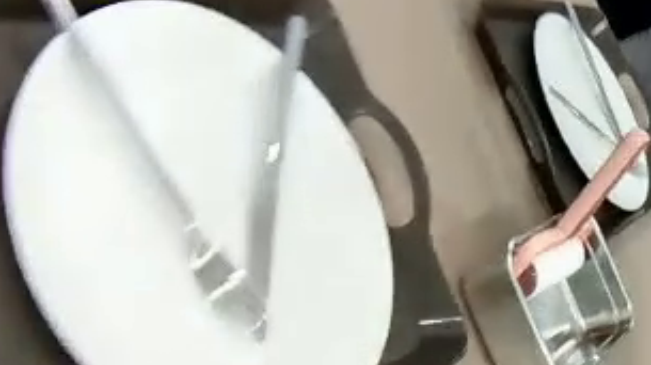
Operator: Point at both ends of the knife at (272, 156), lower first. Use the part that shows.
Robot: (253, 297) and (296, 15)
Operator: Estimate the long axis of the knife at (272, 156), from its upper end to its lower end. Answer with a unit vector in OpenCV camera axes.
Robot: x=-0.10, y=0.89, z=-0.45
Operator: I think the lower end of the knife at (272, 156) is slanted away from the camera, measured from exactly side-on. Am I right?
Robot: No
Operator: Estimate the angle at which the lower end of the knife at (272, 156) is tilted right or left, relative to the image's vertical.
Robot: Left by 9 deg
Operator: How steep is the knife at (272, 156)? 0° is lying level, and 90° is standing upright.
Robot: 6 deg
